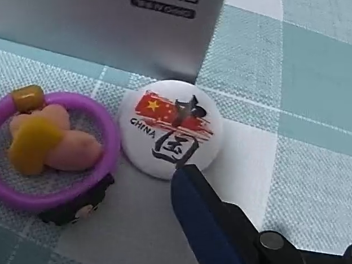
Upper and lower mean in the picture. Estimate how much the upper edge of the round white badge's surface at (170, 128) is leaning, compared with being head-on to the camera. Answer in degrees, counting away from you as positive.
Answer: 23
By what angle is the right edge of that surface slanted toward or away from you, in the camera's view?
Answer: away from me by 6°
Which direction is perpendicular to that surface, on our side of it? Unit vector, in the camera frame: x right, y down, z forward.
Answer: x=0.11, y=-0.37, z=-0.92
